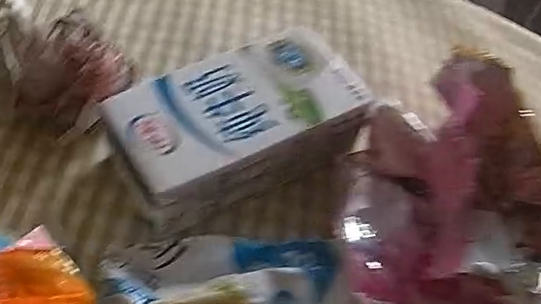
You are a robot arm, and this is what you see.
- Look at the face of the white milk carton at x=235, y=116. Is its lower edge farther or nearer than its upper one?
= nearer
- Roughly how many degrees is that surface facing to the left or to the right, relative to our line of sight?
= 8 degrees to the right
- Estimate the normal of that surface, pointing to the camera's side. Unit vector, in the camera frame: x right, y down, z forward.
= (0.17, -0.58, -0.79)
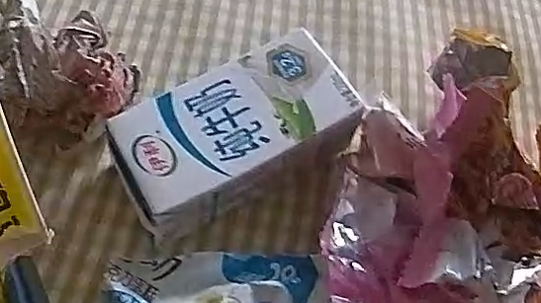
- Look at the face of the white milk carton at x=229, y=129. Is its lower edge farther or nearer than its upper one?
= nearer
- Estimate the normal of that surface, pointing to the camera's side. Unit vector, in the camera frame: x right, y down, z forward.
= (0.14, -0.48, -0.86)
